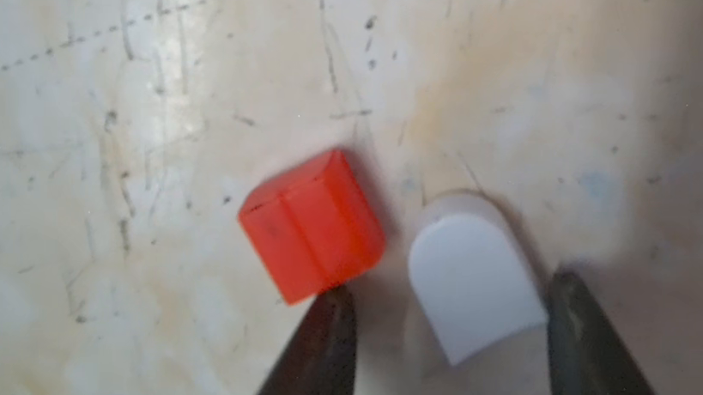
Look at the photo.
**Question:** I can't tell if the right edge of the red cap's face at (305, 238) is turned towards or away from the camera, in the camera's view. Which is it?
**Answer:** Towards.

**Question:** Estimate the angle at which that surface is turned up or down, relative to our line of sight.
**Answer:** Down by 33°.

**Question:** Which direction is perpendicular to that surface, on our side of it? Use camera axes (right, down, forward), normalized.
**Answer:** x=-0.14, y=0.49, z=-0.86

